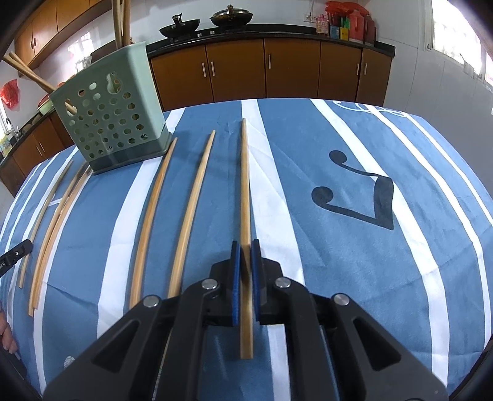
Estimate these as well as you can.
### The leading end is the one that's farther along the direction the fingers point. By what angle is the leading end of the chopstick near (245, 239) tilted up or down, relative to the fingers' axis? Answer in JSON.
{"direction": "up", "degrees": 36}

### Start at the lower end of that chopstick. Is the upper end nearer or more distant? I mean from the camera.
more distant

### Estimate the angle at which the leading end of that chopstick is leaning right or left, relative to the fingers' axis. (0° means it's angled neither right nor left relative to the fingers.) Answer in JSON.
{"direction": "left", "degrees": 1}

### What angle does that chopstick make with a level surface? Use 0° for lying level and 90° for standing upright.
0°

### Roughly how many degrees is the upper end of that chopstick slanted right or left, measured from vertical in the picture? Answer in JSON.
{"direction": "left", "degrees": 1}

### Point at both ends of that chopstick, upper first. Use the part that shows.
(244, 118) and (247, 358)

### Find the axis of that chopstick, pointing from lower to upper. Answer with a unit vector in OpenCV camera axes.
x=-0.01, y=-0.77, z=0.64

